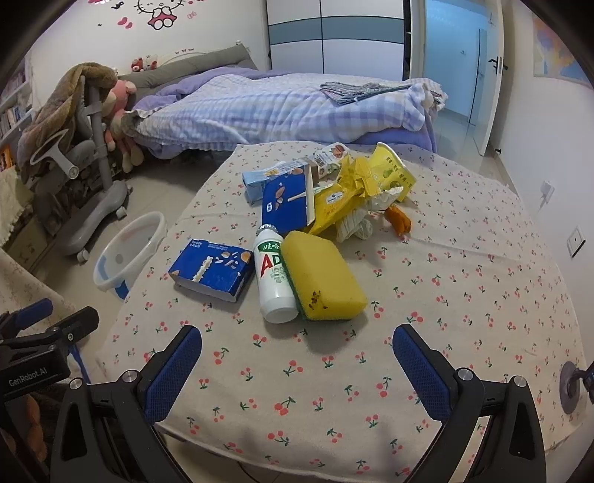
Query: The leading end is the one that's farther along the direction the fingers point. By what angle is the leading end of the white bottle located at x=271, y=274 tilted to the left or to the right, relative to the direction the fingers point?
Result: Left by 15 degrees
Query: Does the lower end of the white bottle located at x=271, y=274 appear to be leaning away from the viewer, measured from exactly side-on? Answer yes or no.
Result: No
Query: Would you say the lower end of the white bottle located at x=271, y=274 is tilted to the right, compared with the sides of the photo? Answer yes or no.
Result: Yes
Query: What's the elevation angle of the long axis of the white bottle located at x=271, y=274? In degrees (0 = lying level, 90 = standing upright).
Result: 2 degrees
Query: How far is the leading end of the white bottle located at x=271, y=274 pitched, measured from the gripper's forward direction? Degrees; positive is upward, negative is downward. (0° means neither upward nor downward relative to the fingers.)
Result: 36
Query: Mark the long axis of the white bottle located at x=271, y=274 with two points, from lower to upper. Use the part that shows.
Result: x=280, y=323 and x=263, y=224
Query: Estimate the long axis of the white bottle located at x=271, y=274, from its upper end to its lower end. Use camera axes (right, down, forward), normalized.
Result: x=0.21, y=0.70, z=-0.69
